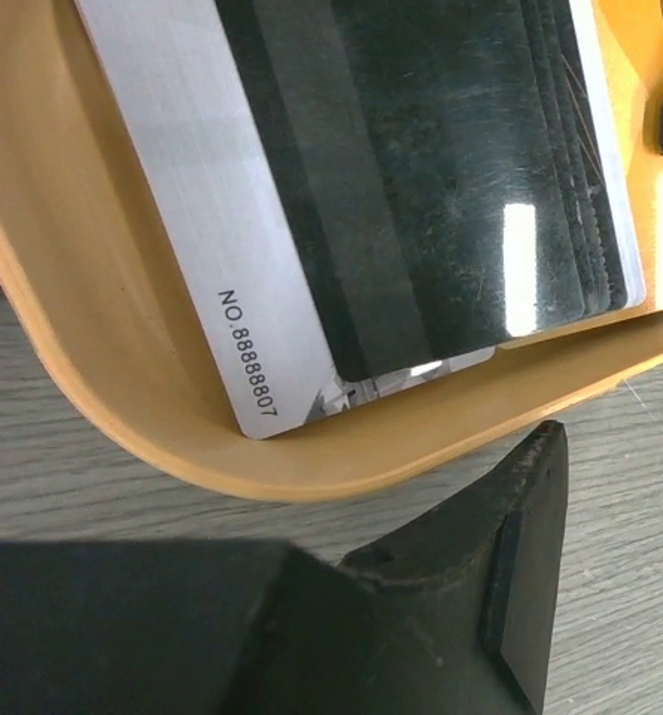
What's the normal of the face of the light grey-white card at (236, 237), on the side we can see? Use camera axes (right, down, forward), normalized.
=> x=-0.01, y=0.14, z=-0.99
